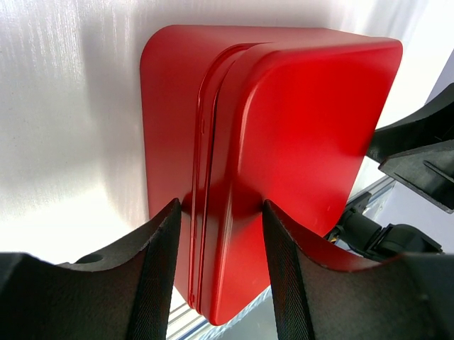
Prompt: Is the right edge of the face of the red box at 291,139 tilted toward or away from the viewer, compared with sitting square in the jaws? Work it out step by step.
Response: Normal (right, down, forward): [0.69, 0.41, -0.60]
Line between the fingertips: [1.00, 0.00, 0.01]
Result: Away

